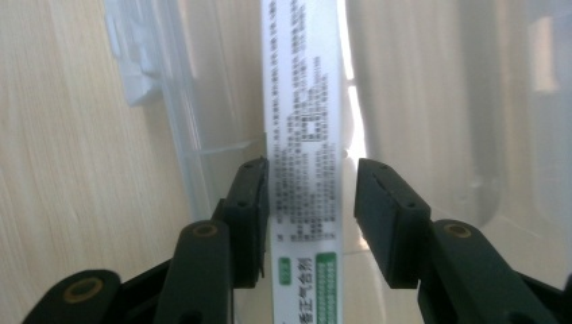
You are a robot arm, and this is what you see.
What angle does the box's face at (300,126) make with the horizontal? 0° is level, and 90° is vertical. 2°
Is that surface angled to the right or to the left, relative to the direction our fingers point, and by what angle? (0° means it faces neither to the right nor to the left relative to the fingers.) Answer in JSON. {"direction": "left", "degrees": 1}
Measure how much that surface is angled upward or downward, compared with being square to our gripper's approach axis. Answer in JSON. {"direction": "up", "degrees": 9}
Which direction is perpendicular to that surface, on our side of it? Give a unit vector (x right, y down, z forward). [-0.01, 0.16, -0.99]
